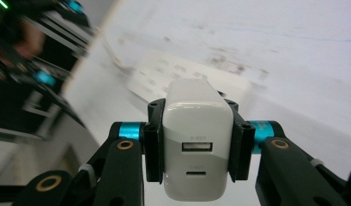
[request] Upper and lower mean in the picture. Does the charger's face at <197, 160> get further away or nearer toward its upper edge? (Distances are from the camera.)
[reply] nearer
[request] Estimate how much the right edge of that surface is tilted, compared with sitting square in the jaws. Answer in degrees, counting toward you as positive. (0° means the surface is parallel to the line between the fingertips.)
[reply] 1
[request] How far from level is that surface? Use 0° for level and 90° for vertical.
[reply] 53°
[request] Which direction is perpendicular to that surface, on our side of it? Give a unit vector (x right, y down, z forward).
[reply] (0.02, 0.29, -0.96)
